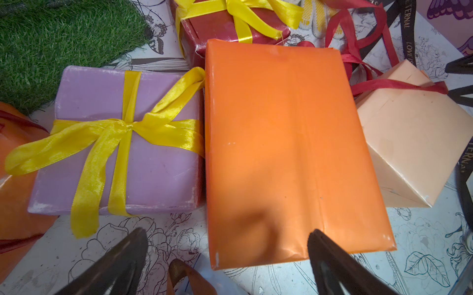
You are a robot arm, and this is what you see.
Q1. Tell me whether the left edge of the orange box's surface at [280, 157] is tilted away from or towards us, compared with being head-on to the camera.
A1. towards

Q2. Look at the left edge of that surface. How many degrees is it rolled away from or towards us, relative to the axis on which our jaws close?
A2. towards by 7 degrees

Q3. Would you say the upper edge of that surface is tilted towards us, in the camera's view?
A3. no

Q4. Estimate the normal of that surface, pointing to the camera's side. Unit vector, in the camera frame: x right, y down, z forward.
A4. (0.17, -0.27, -0.95)

